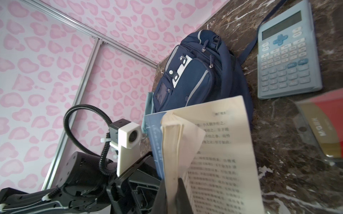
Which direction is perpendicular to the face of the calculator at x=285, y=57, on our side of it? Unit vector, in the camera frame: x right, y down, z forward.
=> [-0.82, -0.30, -0.49]
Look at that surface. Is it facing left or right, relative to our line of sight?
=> left
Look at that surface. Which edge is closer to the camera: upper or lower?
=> lower
